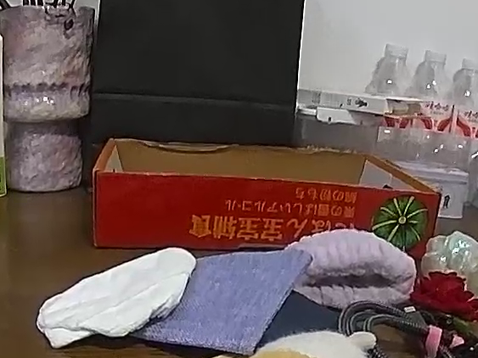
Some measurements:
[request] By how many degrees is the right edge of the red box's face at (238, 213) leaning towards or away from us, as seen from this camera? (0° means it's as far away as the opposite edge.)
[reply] 7° away
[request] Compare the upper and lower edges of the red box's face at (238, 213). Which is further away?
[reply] Lower
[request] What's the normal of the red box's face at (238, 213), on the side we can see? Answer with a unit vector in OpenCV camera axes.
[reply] x=0.13, y=0.23, z=-0.97
